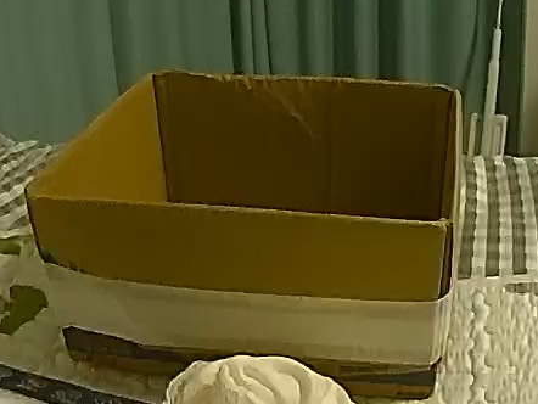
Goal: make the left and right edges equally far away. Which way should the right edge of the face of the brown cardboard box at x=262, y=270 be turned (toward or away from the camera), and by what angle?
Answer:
Turn it away from the camera by 13°.
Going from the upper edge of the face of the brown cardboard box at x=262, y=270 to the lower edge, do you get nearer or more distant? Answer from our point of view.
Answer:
More distant.
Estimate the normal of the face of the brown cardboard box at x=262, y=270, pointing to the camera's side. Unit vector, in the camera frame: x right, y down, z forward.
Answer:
x=-0.19, y=0.43, z=-0.88
